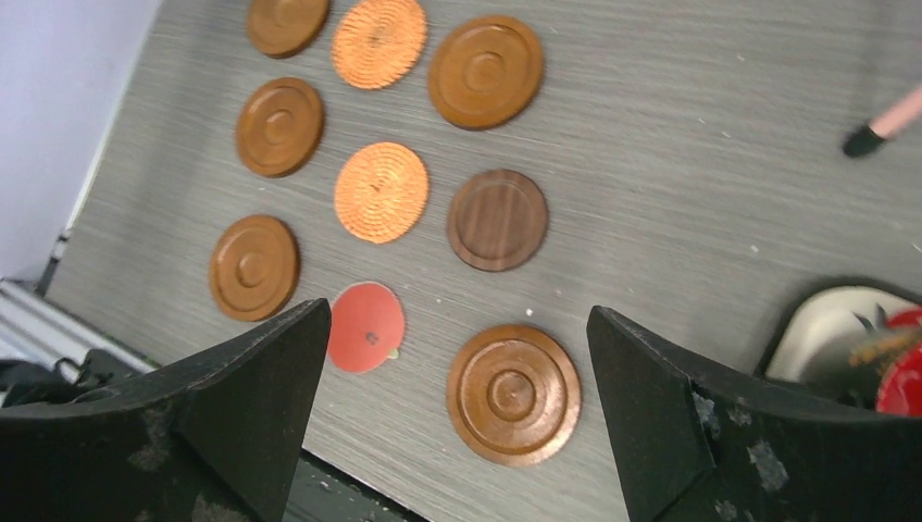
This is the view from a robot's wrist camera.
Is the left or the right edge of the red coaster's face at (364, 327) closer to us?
the right edge
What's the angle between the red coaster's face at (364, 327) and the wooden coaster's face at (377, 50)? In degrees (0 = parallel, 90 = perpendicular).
0°
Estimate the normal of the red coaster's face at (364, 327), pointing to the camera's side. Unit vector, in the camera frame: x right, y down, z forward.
(-0.32, -0.16, -0.93)
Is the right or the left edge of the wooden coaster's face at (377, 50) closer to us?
the right edge
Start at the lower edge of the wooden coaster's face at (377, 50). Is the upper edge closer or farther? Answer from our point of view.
farther
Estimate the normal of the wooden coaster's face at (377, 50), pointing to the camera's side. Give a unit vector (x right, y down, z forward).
(-0.33, -0.17, -0.93)
